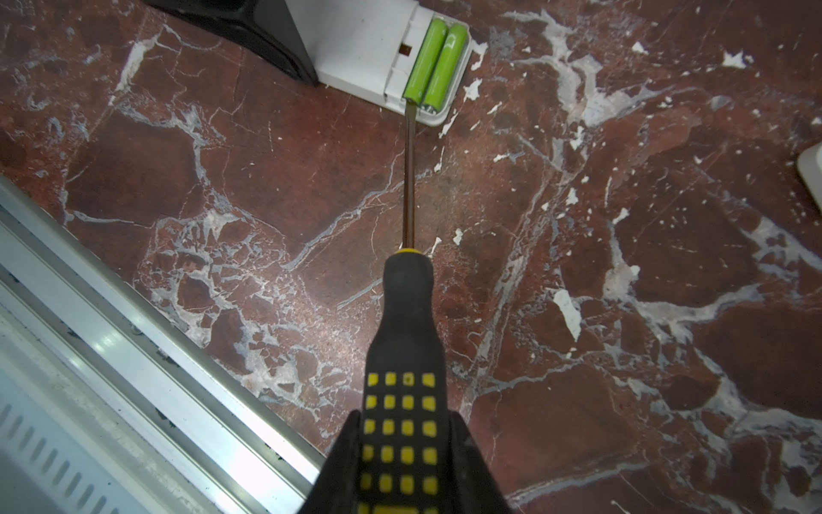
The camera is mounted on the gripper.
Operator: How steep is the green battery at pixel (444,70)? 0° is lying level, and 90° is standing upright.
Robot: 0°
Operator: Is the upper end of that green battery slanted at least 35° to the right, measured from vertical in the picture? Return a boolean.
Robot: False
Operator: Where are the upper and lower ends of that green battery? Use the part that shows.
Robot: (461,24) and (430,109)
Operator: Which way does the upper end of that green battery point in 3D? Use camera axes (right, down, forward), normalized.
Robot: [0.36, -0.93, 0.01]
